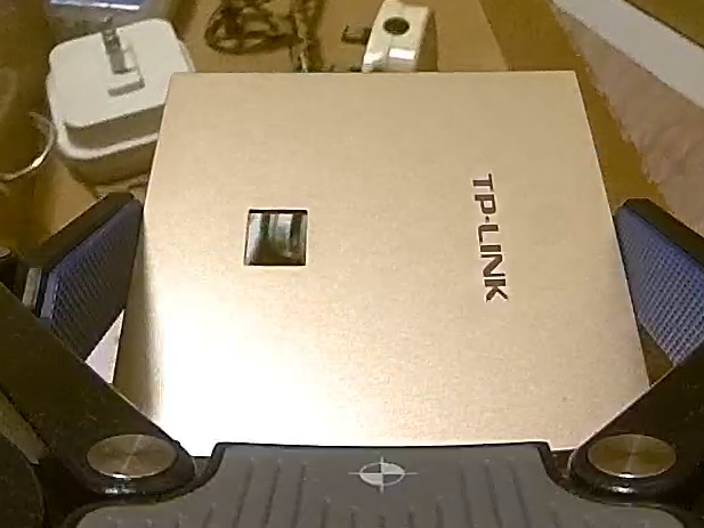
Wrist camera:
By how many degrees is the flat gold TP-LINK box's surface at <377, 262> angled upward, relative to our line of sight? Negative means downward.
31
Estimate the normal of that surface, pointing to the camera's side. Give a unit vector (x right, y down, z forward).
(-0.01, -0.51, -0.86)
